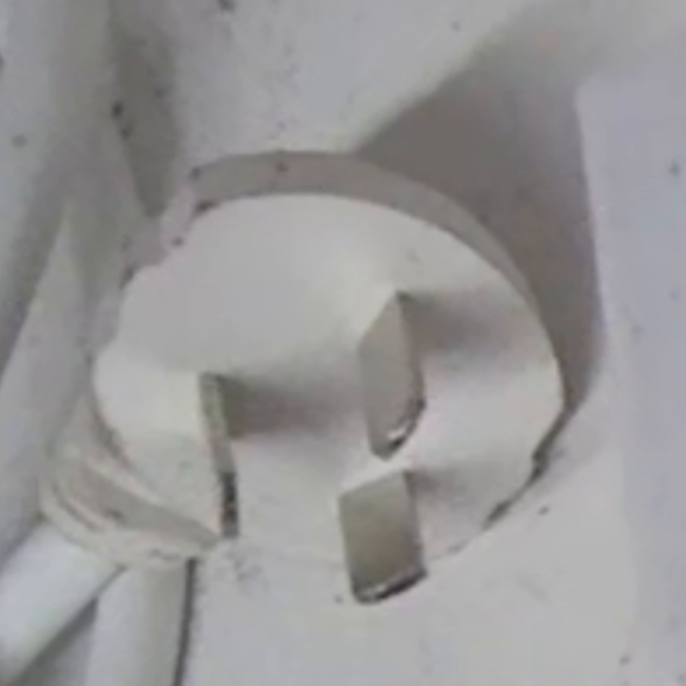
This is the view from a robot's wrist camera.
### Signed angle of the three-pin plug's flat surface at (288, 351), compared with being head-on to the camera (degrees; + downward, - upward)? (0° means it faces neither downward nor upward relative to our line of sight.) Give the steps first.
Normal (right, down, forward): [0.05, 0.43, -0.90]
Result: 26

